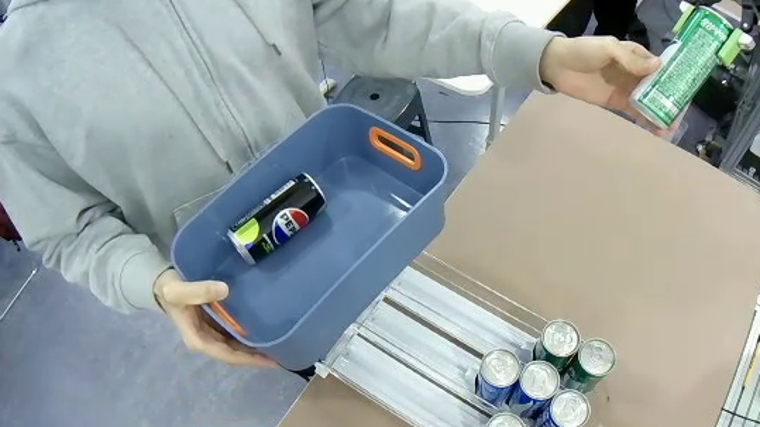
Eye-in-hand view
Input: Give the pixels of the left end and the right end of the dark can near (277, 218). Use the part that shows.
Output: (236, 250) and (318, 187)
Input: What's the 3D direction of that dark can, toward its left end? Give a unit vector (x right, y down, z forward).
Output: (-0.76, 0.58, -0.29)
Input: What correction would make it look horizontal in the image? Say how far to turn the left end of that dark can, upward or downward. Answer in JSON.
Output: {"turn": "up", "degrees": 37}
